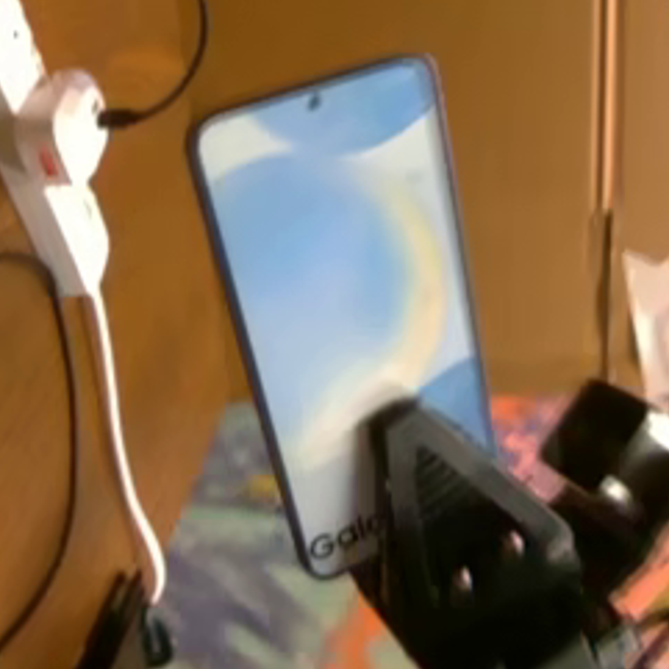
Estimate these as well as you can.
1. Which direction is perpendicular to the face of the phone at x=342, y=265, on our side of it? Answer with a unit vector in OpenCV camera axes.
x=0.42, y=0.21, z=-0.88
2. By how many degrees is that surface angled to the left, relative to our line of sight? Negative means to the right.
-25
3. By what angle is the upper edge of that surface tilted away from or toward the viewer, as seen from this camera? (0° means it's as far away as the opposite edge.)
9 degrees toward
